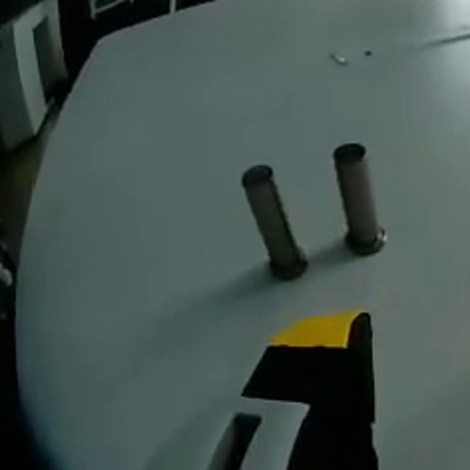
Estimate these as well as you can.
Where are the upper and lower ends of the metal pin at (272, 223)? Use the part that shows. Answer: (253, 166) and (294, 278)
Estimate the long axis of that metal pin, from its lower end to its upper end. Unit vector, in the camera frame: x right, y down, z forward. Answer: x=-0.34, y=-0.73, z=-0.59
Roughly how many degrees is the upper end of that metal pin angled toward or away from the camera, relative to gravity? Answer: 1° away from the camera
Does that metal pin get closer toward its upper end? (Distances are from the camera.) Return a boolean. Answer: True
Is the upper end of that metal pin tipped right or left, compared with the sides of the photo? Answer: Left
